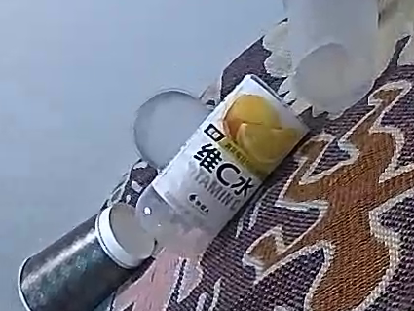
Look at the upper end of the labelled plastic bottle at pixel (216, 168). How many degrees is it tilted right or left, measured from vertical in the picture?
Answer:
Right by 39 degrees.
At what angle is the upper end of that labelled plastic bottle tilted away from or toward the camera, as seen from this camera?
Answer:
Toward by 5 degrees.
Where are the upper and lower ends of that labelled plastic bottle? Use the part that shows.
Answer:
(277, 95) and (158, 243)
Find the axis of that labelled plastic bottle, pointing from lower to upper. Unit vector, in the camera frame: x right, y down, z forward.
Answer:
x=0.62, y=-0.78, z=-0.07
